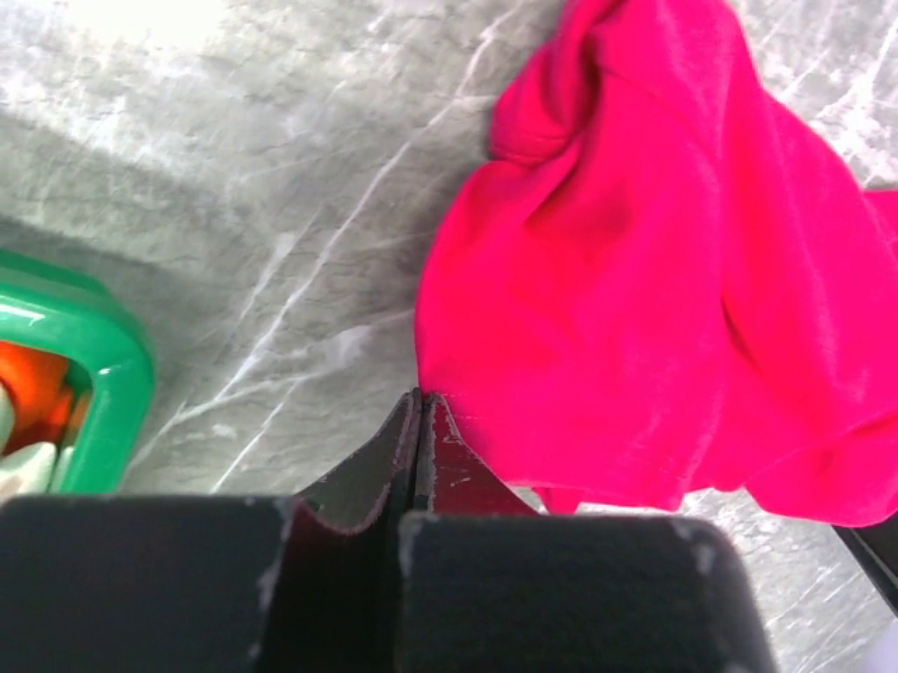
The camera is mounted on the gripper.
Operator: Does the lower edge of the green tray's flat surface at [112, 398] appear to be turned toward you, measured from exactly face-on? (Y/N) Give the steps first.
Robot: Normal (right, down, forward): x=0.43, y=0.42, z=-0.80
Result: N
